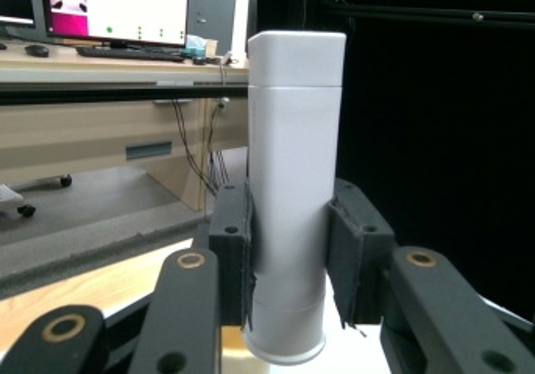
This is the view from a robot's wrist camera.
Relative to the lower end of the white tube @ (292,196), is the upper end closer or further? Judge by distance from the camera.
closer
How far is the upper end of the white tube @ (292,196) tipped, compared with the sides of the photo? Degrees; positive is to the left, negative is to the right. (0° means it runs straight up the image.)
-1
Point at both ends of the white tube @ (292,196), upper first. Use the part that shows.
(294,31) and (289,364)
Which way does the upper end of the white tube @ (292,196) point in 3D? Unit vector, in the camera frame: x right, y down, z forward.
(0.00, -0.97, -0.25)
